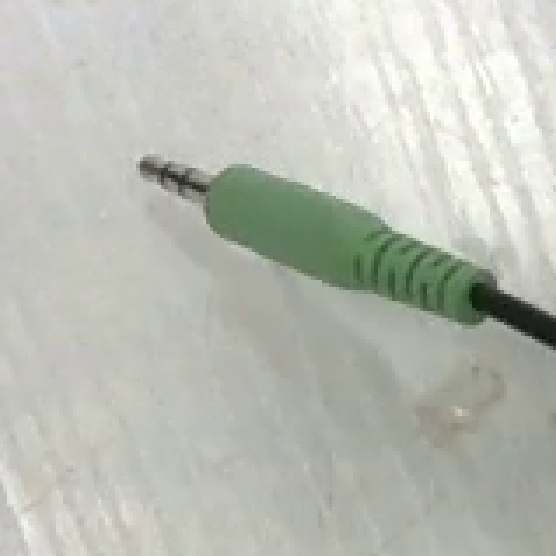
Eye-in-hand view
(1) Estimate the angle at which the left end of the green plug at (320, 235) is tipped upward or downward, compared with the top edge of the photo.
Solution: 21 degrees up.
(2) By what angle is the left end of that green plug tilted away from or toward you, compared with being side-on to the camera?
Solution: 13 degrees away.
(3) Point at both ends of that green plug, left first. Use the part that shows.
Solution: (137, 163) and (487, 301)
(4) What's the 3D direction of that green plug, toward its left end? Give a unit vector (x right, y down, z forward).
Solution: (-0.91, -0.35, 0.24)
